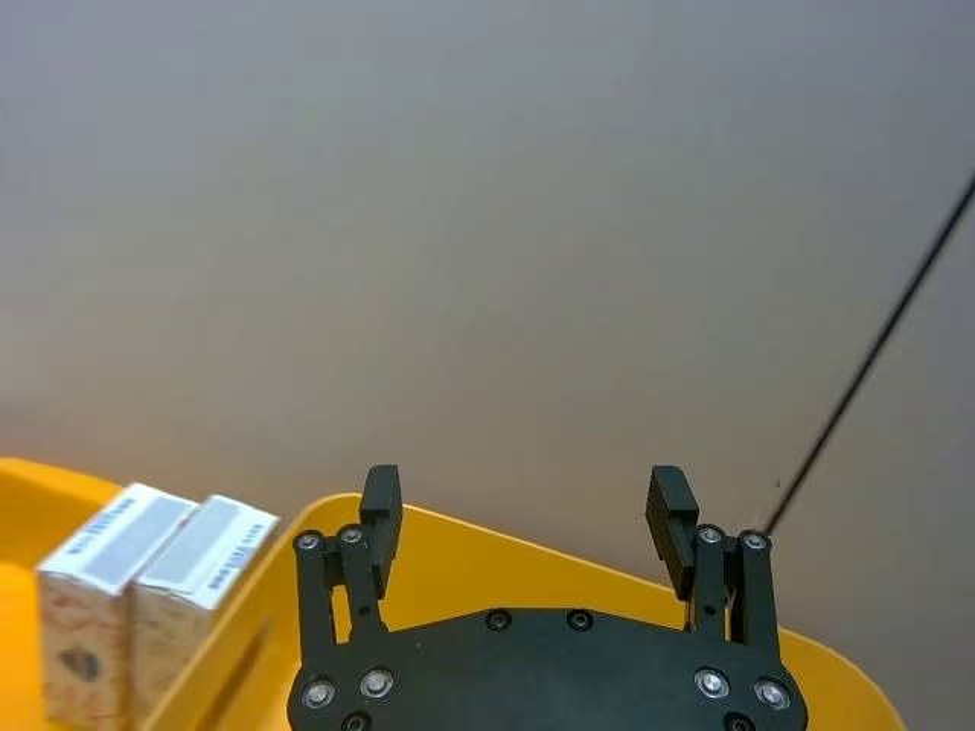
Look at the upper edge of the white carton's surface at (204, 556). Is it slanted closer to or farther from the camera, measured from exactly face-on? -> Farther.
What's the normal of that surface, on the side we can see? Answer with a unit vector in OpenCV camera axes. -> (0.28, -0.85, -0.44)
